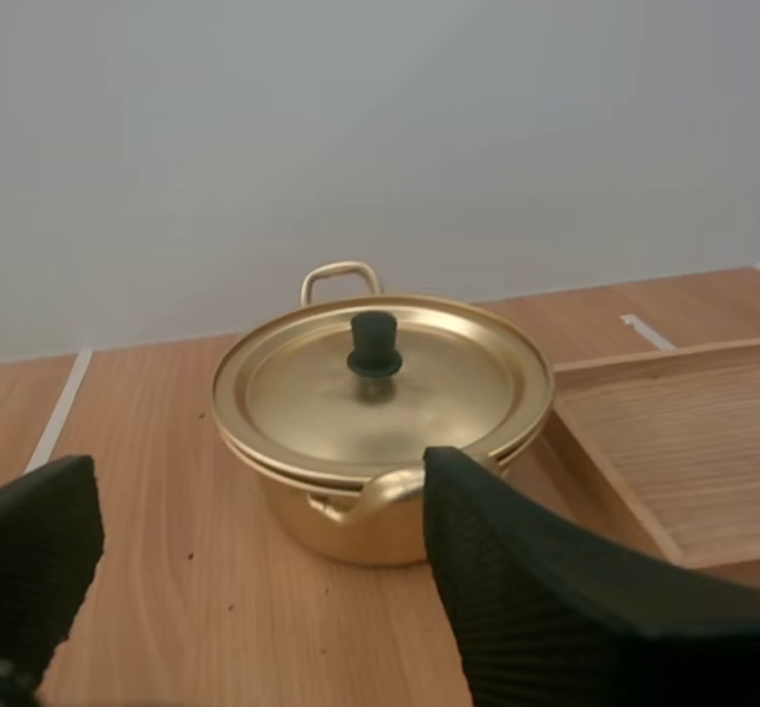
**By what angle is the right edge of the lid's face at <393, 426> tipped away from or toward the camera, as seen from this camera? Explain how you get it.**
Normal (right, down, forward): [-0.03, -0.87, -0.50]
Result: 1 degree toward

